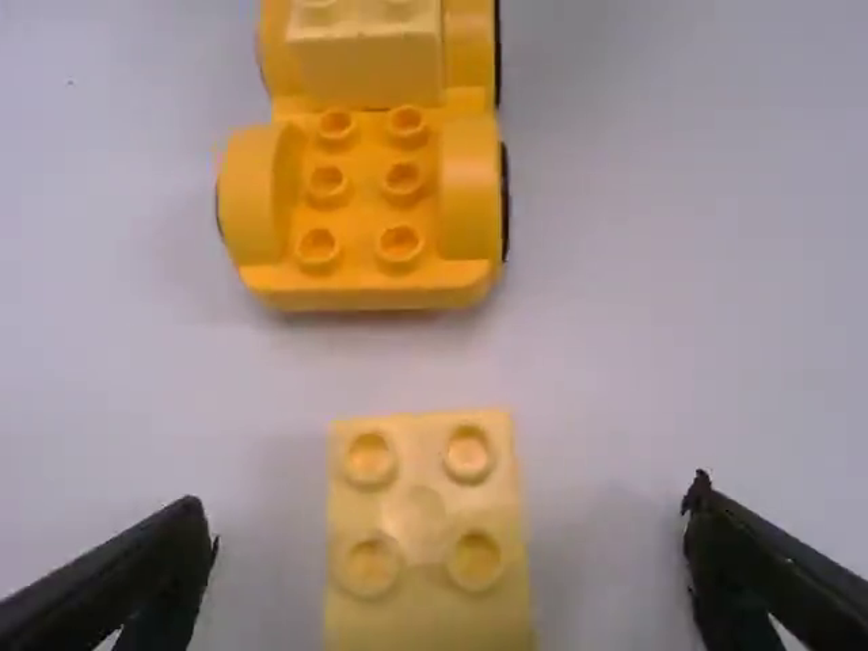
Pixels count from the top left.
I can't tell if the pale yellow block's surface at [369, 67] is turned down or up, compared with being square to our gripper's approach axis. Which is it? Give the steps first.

Normal (right, down, forward): (-0.04, 0.88, -0.47)
Fingers: (0.02, -0.43, 0.90)
Result: down

